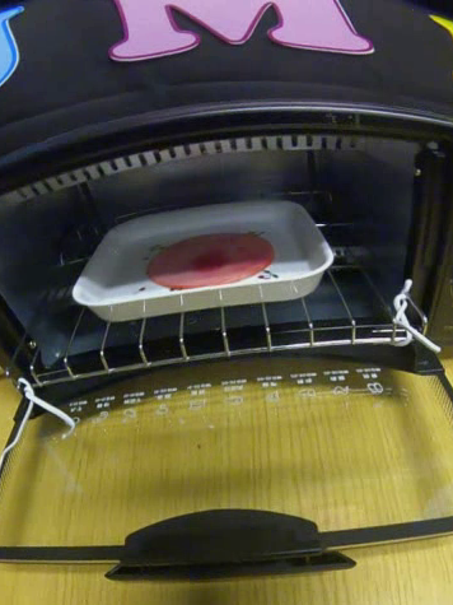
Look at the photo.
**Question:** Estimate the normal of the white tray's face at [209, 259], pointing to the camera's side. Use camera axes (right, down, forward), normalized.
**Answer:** x=-0.15, y=-0.77, z=-0.62

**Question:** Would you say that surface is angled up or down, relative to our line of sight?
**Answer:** Up.

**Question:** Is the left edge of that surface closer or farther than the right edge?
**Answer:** Farther.

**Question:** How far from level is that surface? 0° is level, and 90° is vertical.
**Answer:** 2 deg.

